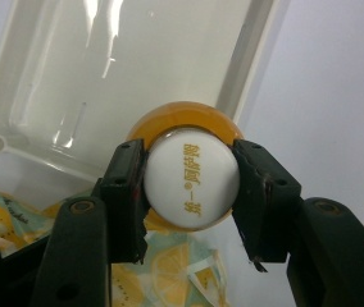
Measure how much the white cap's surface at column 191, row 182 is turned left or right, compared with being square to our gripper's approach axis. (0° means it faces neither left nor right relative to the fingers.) 2° left
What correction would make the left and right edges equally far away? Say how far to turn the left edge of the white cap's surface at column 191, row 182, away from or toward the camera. turn it 4° away from the camera
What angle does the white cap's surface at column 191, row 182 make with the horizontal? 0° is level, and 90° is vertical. 1°
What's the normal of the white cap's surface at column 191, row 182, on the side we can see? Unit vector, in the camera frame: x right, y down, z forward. [0.03, 0.04, -1.00]
